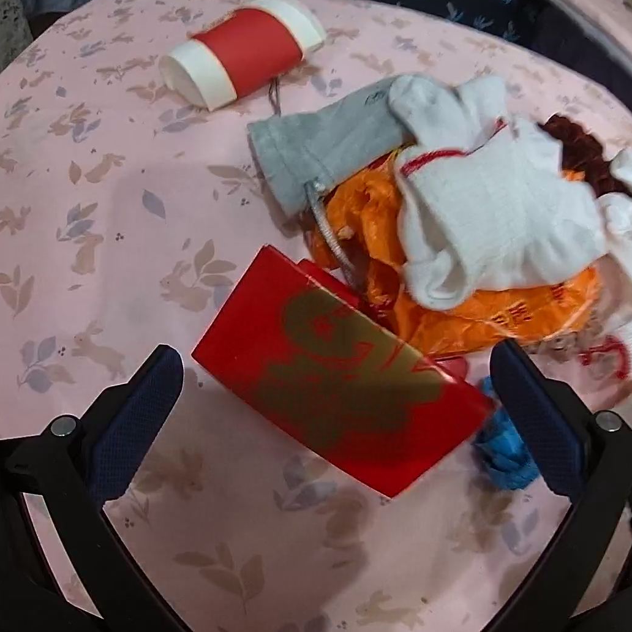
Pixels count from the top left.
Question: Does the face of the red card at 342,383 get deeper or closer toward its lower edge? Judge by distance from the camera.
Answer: Deeper.

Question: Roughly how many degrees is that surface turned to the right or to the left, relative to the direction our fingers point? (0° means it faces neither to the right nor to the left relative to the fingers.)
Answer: 14° left.

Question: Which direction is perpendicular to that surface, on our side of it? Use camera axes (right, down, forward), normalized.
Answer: x=-0.28, y=0.27, z=-0.92

